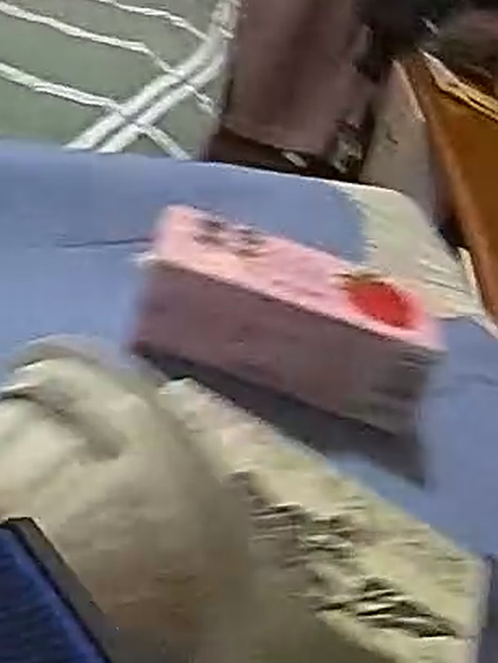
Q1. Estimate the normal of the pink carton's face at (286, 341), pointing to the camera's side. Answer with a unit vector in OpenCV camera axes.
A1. x=-0.05, y=0.44, z=-0.90

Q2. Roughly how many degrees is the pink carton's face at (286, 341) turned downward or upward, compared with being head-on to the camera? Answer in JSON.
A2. {"direction": "down", "degrees": 27}

